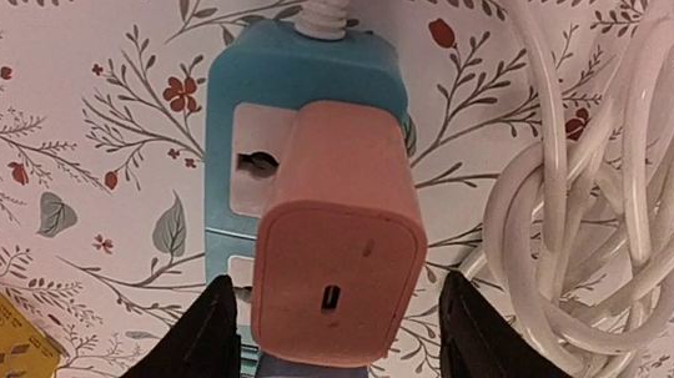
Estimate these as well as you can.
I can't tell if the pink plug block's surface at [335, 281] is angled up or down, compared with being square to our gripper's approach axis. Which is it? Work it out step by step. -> Normal (right, down, forward): (-0.03, 0.52, -0.86)
Fingers: (-0.01, -0.64, 0.77)
Result: up
